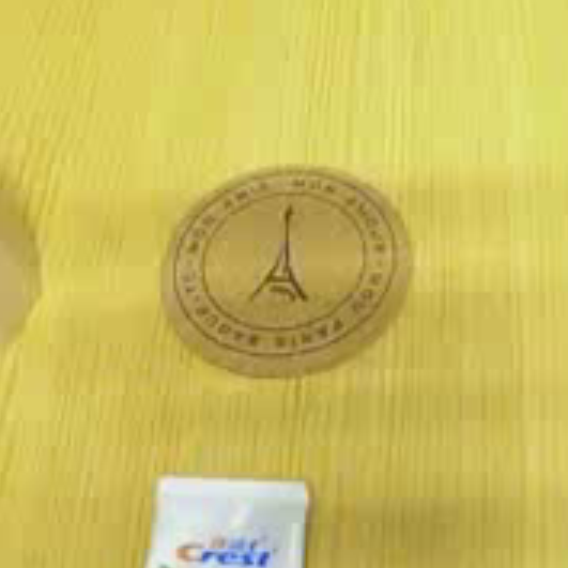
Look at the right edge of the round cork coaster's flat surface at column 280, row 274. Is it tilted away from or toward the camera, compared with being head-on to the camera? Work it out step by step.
Normal (right, down, forward): [-0.20, -0.49, -0.85]
Result: toward
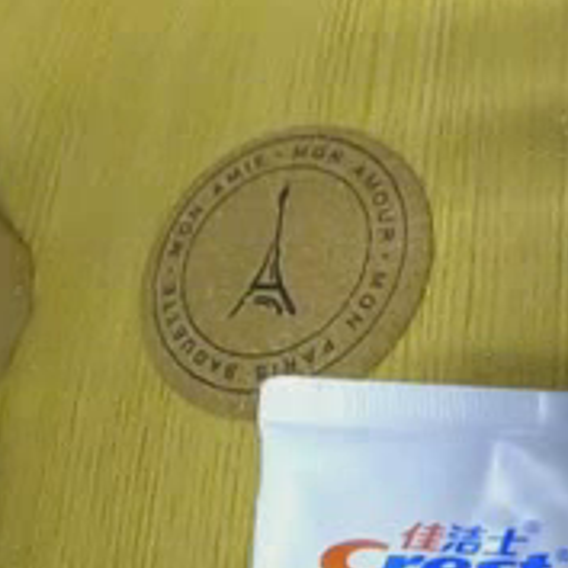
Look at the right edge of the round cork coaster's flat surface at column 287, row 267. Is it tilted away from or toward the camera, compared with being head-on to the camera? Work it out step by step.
Normal (right, down, forward): [-0.51, -0.36, -0.79]
Result: toward
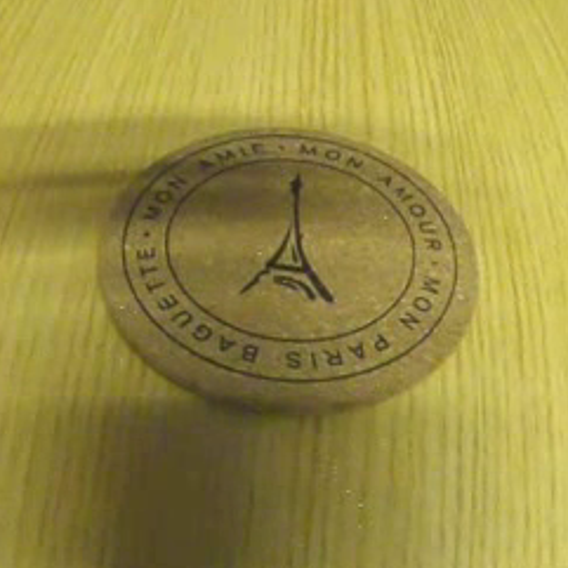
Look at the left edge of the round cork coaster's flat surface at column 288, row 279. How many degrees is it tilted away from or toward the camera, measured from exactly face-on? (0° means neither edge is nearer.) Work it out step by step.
Normal (right, down, forward): [0.06, -0.56, -0.82]
Result: toward by 5 degrees
